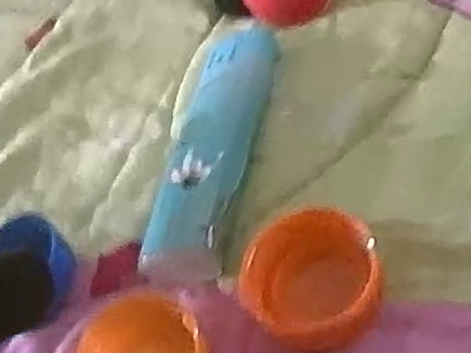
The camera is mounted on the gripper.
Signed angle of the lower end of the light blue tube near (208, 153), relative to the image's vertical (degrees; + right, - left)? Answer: -19
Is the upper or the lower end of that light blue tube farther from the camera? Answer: The upper end
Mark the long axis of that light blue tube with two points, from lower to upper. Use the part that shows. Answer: (168, 284) and (255, 25)
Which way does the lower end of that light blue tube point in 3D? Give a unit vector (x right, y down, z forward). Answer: [-0.22, 0.76, -0.60]
